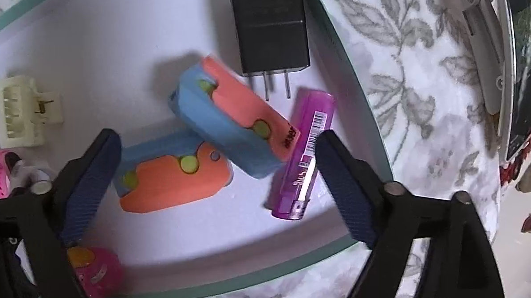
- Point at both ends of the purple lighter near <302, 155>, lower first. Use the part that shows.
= <282, 219> and <318, 89>
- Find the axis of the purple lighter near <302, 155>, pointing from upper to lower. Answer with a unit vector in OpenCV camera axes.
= x=-0.24, y=0.96, z=0.12
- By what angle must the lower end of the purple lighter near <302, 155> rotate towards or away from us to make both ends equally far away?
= Turn it towards us by 7°
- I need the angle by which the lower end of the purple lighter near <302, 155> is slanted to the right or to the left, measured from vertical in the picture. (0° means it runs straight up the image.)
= To the left by 15°
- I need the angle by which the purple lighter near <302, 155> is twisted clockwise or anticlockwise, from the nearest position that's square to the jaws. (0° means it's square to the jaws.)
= Clockwise by 15°
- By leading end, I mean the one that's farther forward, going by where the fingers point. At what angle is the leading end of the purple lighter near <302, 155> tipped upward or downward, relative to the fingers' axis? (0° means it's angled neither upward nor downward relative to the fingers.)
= Upward by 66°
